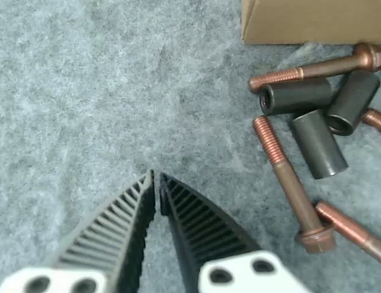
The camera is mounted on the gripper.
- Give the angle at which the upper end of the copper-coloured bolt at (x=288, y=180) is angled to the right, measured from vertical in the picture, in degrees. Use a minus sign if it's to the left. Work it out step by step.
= Ends: upper (x=257, y=117); lower (x=323, y=251)
Result: -26
